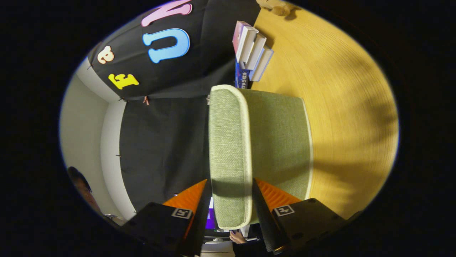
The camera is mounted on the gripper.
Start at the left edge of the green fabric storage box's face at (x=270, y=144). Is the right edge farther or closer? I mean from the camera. farther
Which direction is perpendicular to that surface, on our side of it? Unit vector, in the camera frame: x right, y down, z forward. (0.25, -0.17, -0.95)
